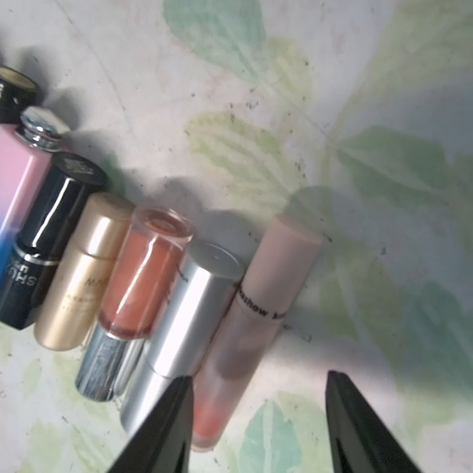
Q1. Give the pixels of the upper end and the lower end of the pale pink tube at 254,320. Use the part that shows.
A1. 307,216 and 189,446

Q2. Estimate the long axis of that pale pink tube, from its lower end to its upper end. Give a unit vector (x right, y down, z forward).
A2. (0.44, -0.86, -0.27)

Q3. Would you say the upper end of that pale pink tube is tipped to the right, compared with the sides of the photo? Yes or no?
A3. yes

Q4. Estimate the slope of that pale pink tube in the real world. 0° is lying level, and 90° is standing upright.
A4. 4°

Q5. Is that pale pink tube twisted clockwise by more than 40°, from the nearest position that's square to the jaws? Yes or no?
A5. no

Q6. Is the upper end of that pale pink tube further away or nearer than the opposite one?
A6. nearer

